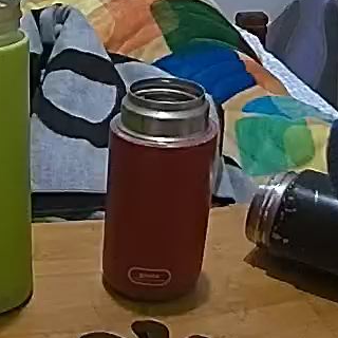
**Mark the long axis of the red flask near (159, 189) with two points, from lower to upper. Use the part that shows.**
(148, 301) and (167, 77)

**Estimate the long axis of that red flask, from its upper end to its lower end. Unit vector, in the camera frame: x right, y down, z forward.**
x=-0.06, y=0.93, z=0.37

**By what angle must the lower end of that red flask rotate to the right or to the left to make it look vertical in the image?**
turn it 5° right

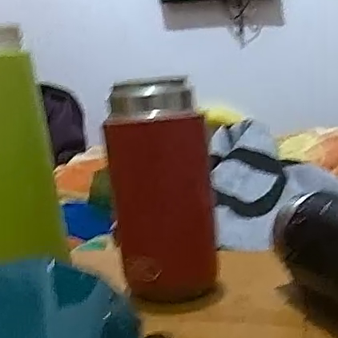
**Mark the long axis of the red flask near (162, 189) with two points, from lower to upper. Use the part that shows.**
(173, 301) and (148, 79)

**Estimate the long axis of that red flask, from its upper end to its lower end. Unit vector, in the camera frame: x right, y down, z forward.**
x=0.10, y=0.99, z=0.11

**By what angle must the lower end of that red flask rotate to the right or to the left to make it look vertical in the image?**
turn it 6° left

